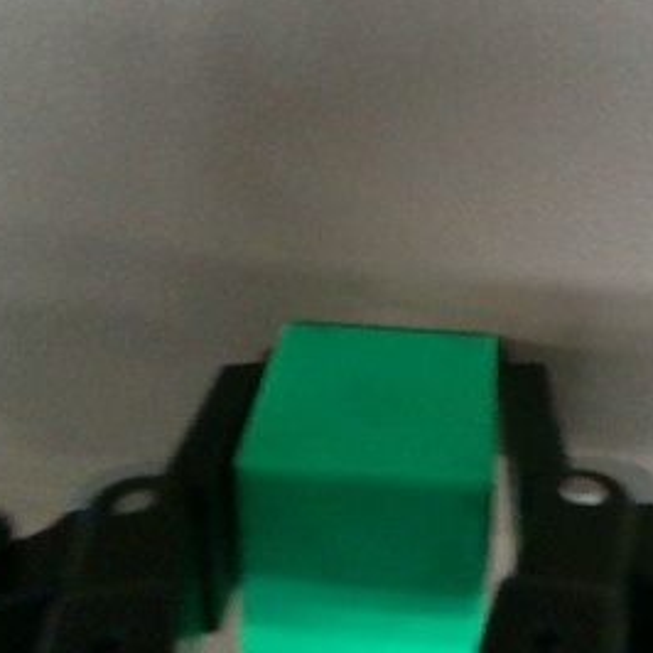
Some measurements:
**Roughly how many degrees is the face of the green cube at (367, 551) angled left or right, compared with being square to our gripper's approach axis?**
Left by 3 degrees.

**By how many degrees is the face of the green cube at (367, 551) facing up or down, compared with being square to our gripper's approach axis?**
Down by 6 degrees.

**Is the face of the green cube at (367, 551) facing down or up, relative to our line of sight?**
Down.

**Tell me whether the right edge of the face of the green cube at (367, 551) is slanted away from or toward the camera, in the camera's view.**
Toward.

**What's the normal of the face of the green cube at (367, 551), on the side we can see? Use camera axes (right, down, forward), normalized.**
(-0.15, 0.47, -0.87)

